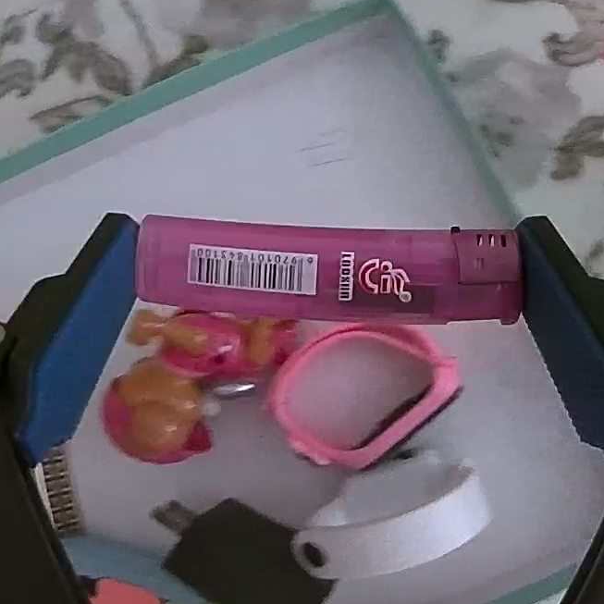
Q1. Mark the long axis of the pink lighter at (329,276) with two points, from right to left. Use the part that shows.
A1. (524,268) and (133,266)

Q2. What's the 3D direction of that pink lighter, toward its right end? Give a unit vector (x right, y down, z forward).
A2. [0.99, 0.02, -0.11]

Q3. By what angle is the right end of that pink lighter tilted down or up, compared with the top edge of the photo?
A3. 0°

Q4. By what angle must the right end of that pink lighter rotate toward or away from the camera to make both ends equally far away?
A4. turn it away from the camera by 4°

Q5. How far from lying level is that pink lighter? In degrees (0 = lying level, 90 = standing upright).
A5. 5°

